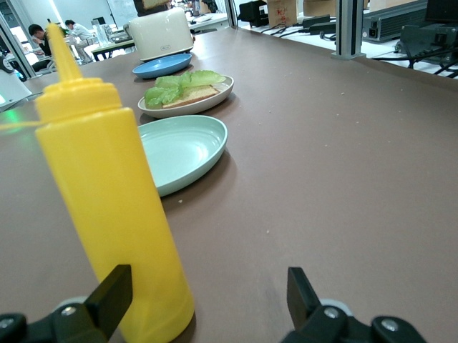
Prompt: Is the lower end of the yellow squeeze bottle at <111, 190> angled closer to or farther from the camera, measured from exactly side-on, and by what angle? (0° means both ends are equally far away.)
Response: 20 deg farther.

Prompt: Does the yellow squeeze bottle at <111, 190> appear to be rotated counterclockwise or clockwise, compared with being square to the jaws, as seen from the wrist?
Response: CCW.

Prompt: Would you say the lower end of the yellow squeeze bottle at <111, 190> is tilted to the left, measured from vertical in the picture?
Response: No.

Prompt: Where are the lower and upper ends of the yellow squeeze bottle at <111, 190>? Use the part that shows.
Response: <173, 338> and <43, 25>

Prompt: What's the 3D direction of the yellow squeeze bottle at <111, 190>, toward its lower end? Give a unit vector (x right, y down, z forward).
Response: x=0.24, y=0.92, z=0.32

